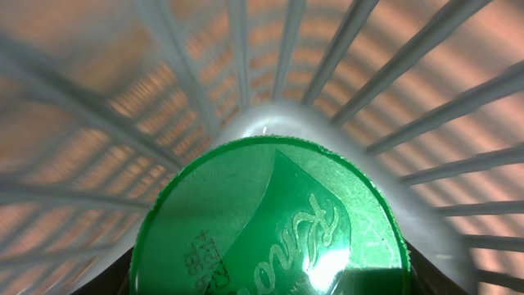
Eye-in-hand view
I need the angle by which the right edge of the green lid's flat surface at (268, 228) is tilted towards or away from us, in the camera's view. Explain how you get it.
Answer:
Normal (right, down, forward): x=0.03, y=-0.25, z=-0.97
Result: 3 degrees away from us
